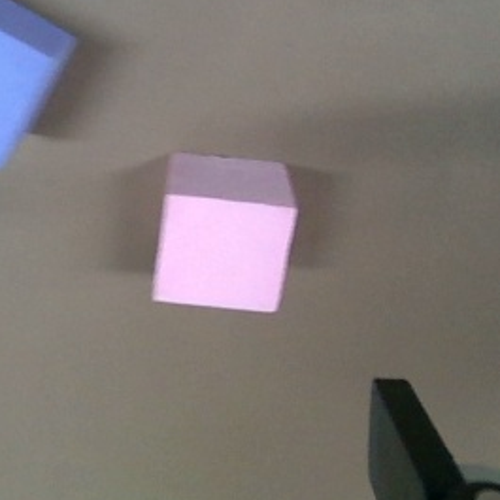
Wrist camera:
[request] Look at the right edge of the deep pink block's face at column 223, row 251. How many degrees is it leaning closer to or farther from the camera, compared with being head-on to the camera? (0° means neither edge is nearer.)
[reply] Farther by 2 degrees
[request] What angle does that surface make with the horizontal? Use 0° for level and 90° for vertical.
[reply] 2 degrees
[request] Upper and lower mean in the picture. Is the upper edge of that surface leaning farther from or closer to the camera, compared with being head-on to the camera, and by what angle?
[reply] Closer by 29 degrees
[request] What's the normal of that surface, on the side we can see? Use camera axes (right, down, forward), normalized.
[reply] [0.06, 0.49, -0.87]
